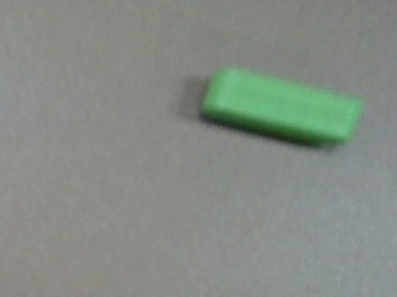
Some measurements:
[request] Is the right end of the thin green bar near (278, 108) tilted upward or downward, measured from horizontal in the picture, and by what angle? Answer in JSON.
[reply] {"direction": "down", "degrees": 17}
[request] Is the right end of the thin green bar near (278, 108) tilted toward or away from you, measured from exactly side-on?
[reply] away
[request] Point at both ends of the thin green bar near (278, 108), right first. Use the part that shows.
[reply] (353, 131) and (208, 86)
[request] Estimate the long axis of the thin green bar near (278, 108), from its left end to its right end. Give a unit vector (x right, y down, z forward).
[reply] (0.89, 0.35, 0.30)
